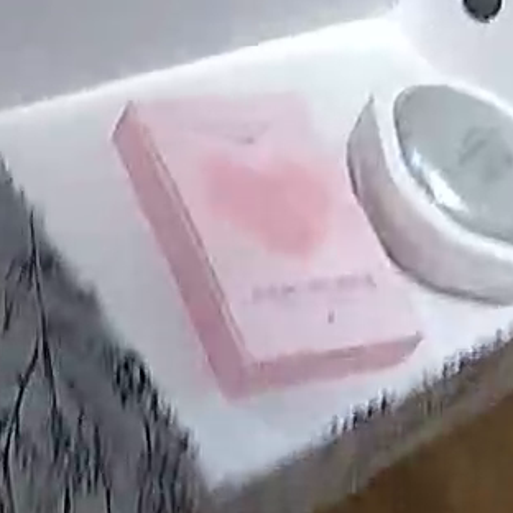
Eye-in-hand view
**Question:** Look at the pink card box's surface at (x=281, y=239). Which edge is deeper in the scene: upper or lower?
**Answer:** The upper edge

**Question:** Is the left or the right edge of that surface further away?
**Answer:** The right edge

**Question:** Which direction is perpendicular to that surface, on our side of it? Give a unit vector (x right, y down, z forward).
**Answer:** x=0.45, y=-0.57, z=-0.69

